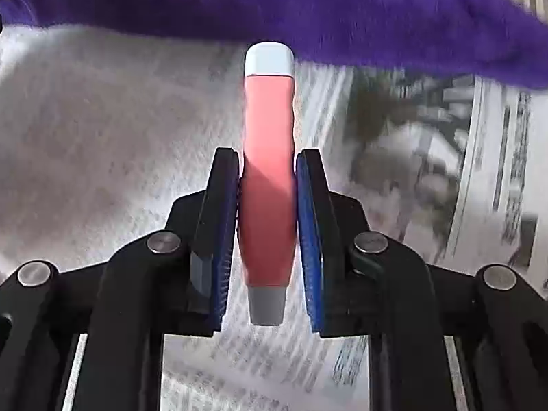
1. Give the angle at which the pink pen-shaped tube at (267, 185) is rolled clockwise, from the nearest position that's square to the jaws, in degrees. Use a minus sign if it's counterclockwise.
1
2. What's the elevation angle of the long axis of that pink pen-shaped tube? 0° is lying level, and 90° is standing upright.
6 deg.
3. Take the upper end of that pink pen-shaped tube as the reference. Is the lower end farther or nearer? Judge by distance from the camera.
Nearer.
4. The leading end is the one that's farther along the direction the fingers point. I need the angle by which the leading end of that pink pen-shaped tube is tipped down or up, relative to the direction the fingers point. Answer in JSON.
{"direction": "up", "degrees": 47}
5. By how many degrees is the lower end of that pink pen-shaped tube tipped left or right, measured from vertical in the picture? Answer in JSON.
{"direction": "left", "degrees": 1}
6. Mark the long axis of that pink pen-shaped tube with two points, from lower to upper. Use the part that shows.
(265, 325) and (268, 43)
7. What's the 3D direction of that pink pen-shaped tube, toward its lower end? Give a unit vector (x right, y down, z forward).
(-0.01, 0.99, -0.14)
